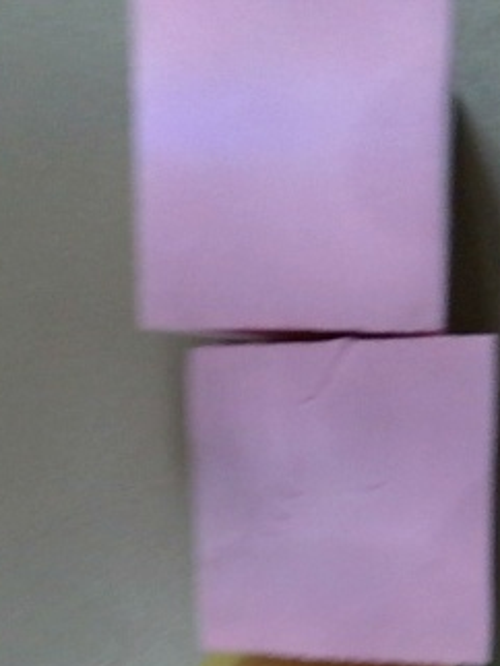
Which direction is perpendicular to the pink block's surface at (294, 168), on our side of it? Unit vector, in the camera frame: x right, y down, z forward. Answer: (-0.19, -0.03, -0.98)
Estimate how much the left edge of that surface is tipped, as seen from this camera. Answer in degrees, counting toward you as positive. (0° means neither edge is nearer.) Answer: -8
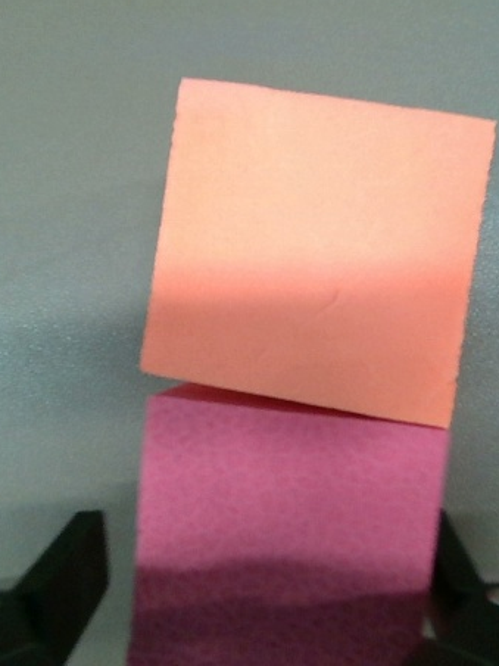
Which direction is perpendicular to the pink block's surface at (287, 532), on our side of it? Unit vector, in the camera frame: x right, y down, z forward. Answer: (-0.20, 0.06, -0.98)
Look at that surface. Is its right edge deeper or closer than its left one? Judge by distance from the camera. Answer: Closer.
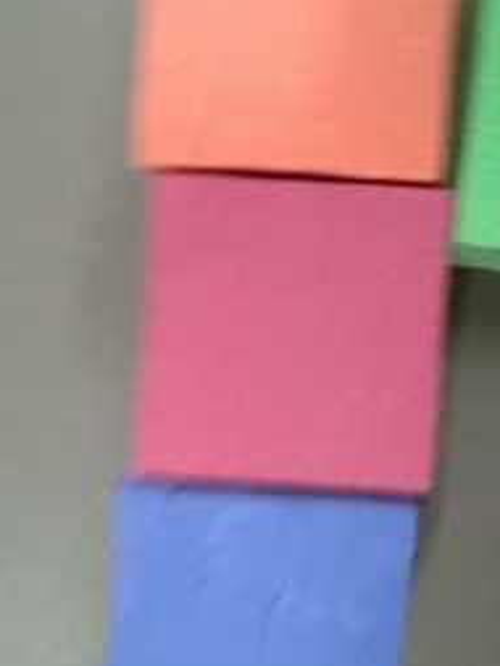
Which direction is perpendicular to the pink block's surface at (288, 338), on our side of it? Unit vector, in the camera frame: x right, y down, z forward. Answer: (-0.01, 0.03, -1.00)
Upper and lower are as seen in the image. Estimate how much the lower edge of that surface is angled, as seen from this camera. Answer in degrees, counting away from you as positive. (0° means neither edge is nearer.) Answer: 2
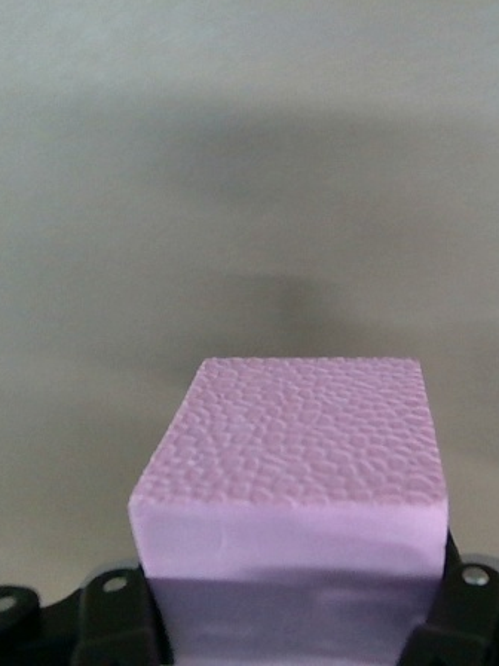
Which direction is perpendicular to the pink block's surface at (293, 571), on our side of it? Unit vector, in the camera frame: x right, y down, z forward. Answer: (-0.18, 0.38, -0.91)
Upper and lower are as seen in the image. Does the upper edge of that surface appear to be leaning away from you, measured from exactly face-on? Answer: No.
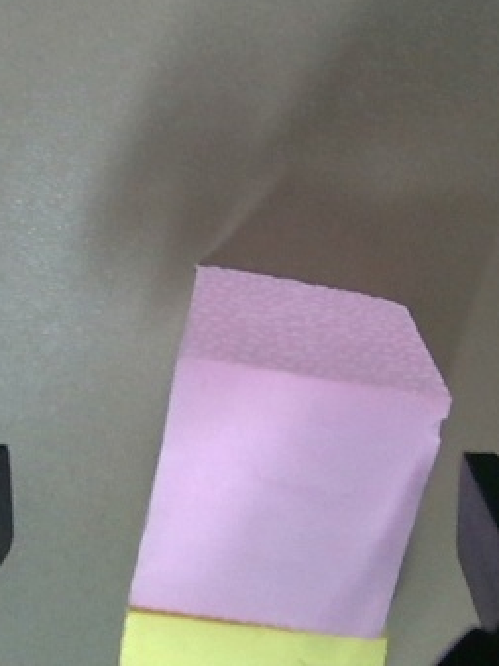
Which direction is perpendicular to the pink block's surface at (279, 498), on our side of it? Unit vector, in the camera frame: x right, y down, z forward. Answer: (-0.01, 0.38, -0.93)
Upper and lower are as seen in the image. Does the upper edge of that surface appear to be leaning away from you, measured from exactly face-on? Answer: No.
